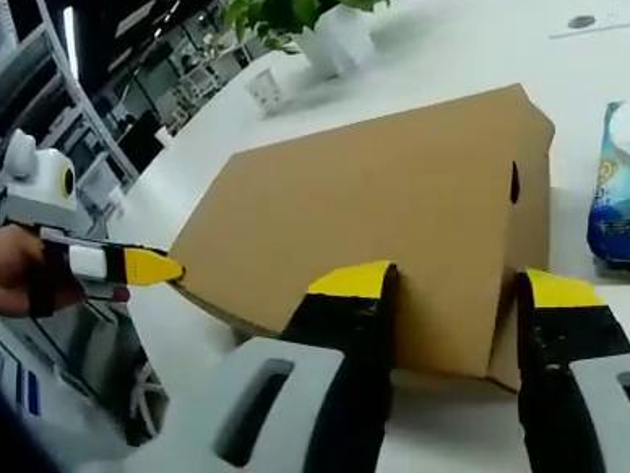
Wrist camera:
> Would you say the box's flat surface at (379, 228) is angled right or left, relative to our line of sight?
left
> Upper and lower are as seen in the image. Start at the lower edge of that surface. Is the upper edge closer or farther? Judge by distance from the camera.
farther
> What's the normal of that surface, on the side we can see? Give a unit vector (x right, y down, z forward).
x=-0.64, y=-0.50, z=-0.59
